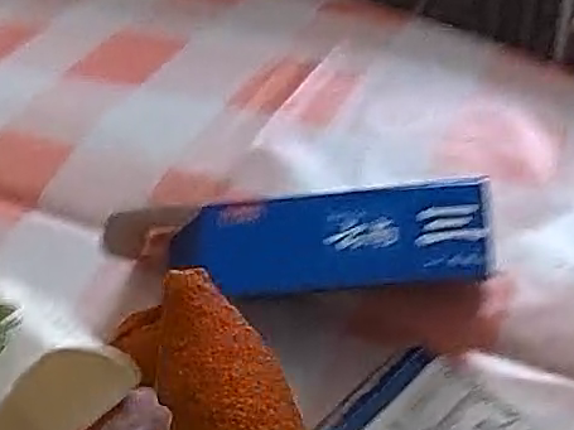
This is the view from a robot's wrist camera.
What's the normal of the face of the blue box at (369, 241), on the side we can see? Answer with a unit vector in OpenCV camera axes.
x=-0.16, y=-0.55, z=-0.82

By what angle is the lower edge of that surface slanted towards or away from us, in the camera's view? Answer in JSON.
{"direction": "towards", "degrees": 31}

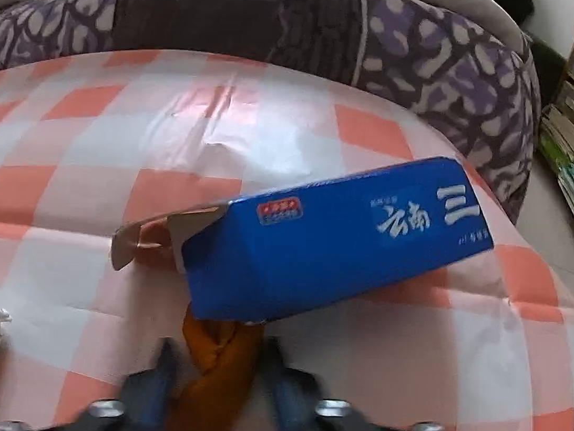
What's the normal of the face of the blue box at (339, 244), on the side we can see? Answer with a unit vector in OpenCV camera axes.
x=0.15, y=-0.37, z=-0.92

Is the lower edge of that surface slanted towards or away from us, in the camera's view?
Towards

